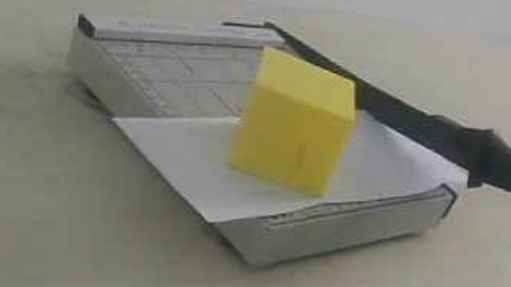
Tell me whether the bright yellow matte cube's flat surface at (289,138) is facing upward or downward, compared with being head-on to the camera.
down
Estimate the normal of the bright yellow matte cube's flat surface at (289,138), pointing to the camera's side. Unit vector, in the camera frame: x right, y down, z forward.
[-0.13, 0.47, -0.87]
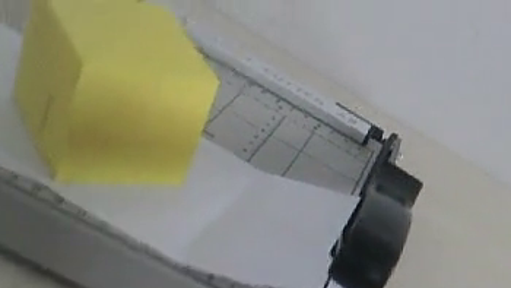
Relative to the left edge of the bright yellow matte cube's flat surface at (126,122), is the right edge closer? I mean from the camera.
no
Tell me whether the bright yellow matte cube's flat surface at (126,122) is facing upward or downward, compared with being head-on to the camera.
down
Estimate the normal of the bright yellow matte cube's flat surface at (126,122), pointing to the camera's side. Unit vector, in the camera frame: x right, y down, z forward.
[0.40, 0.60, -0.69]
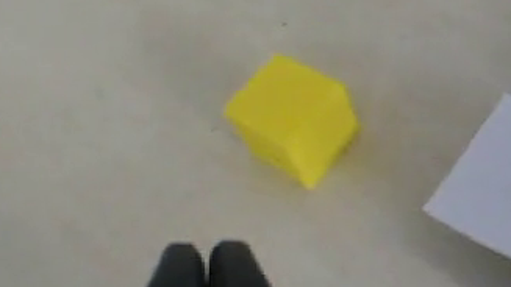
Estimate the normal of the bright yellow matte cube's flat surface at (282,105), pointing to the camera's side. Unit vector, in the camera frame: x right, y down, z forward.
[-0.31, -0.52, -0.79]
